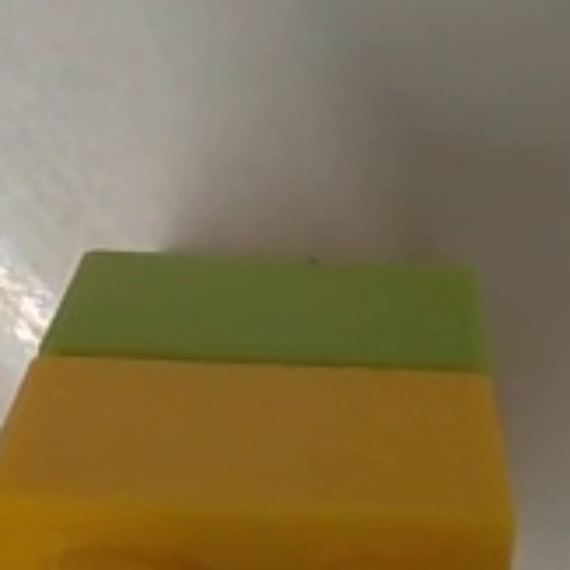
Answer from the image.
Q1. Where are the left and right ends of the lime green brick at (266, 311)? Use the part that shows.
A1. (44, 304) and (490, 319)

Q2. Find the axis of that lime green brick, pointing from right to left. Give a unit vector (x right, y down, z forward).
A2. (-1.00, -0.04, -0.02)

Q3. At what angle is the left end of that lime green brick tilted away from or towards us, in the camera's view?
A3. 0°

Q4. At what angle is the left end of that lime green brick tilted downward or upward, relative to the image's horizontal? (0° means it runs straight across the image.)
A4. up by 2°

